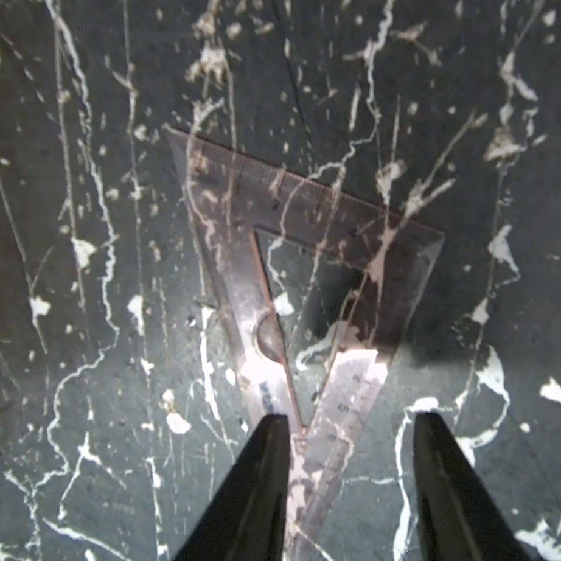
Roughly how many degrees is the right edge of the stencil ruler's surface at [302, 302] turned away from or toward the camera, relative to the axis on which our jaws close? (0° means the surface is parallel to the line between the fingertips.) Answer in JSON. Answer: {"direction": "toward", "degrees": 2}
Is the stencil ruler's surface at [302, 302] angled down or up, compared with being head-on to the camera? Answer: Down
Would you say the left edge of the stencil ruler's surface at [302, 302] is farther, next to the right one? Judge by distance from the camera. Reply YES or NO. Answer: YES
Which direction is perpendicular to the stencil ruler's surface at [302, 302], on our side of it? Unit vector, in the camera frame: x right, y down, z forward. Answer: [-0.21, 0.43, -0.88]
